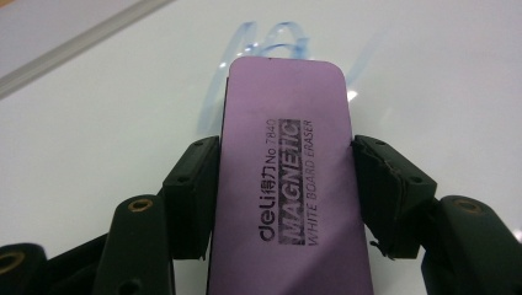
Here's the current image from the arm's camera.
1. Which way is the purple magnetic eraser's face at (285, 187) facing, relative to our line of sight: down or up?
Up
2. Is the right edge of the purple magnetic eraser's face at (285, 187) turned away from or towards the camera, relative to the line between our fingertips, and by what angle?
Away by 3 degrees
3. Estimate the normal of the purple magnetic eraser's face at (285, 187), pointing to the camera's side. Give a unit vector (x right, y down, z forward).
[0.05, -0.43, -0.90]
